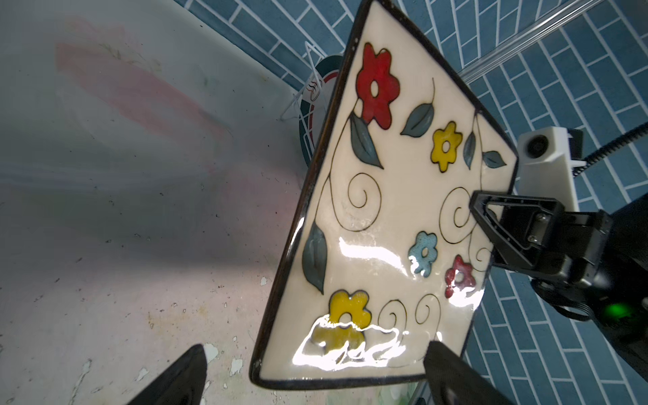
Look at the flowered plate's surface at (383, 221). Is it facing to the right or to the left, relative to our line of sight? to the right
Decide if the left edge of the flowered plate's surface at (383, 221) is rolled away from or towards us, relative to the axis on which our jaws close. towards us
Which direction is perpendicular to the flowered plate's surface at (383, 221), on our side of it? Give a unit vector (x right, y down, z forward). [0.51, 0.09, -0.86]
